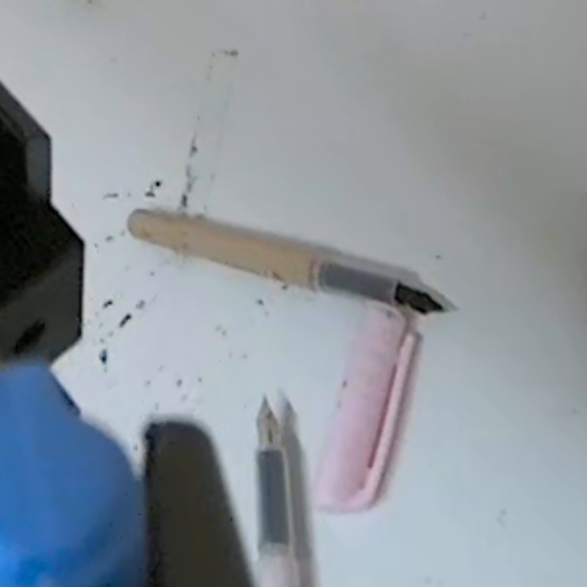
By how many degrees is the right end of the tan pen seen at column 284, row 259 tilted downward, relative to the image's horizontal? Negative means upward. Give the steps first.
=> Ends: right column 449, row 301; left column 128, row 219
Result: 14
